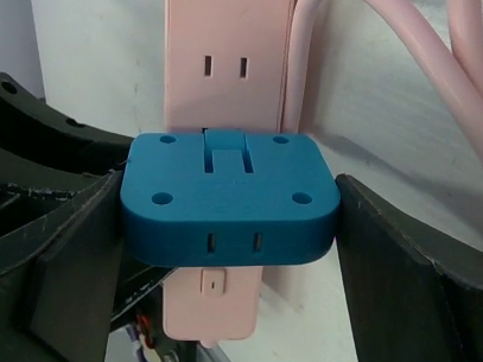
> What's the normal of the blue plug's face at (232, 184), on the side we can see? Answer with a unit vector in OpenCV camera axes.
(0.04, -0.83, -0.55)
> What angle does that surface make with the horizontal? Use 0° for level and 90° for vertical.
89°
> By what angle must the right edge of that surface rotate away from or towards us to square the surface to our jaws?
Turn it towards us by 2°
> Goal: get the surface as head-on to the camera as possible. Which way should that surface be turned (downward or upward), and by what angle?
Turn it downward by 56°
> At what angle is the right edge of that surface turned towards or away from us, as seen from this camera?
Away from us by 3°
